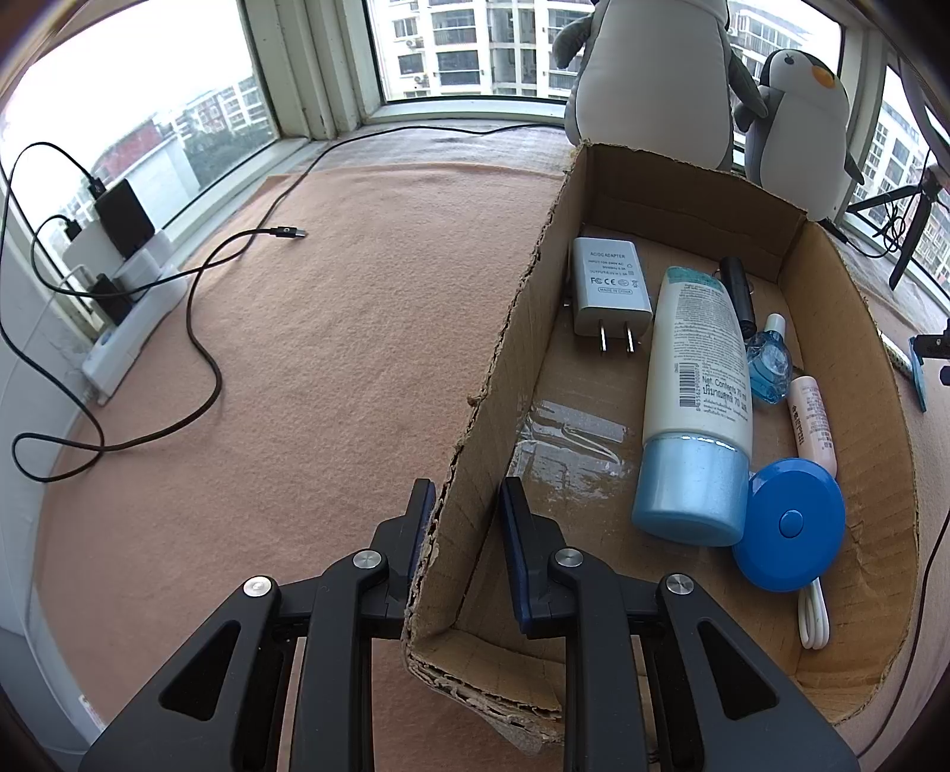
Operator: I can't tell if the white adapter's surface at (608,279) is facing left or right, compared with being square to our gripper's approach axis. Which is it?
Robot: Left
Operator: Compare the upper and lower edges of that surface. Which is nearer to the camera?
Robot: Lower
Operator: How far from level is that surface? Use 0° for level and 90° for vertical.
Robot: 8 deg
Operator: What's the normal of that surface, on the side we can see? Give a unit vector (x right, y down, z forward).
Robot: [-0.11, -0.43, -0.90]
